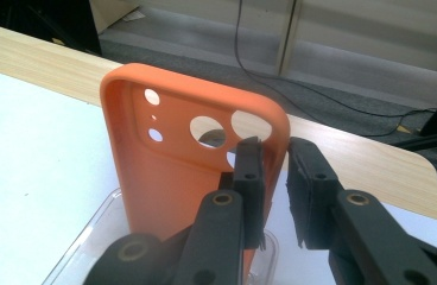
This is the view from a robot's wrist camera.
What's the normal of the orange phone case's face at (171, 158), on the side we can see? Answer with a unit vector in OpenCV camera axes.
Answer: x=-0.27, y=0.54, z=-0.80
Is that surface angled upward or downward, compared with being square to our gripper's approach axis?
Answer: downward
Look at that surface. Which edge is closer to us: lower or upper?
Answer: the upper edge
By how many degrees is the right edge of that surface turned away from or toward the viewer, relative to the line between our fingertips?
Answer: 10° toward the viewer
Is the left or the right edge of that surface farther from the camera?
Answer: the left edge
